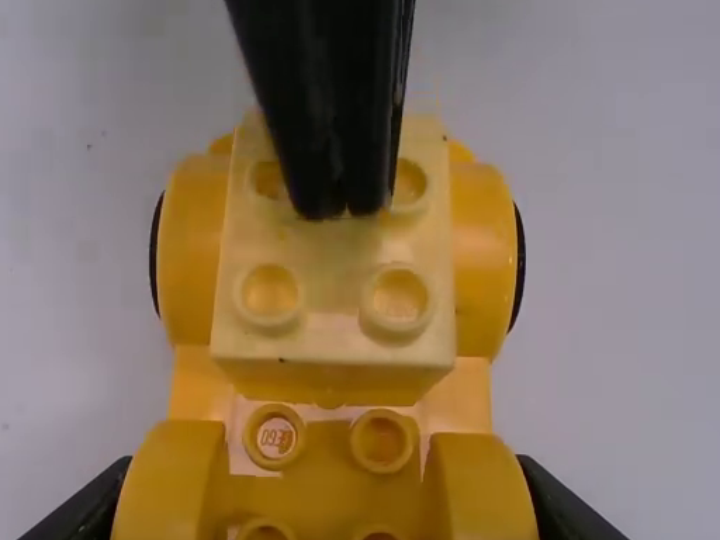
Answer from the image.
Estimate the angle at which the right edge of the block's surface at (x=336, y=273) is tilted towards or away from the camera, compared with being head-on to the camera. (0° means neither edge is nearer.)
away by 2 deg

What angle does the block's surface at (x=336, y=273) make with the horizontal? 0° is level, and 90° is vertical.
5 deg

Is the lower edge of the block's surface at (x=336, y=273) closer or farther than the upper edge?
closer

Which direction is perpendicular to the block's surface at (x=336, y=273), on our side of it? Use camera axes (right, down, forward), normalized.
x=0.07, y=-0.26, z=-0.96

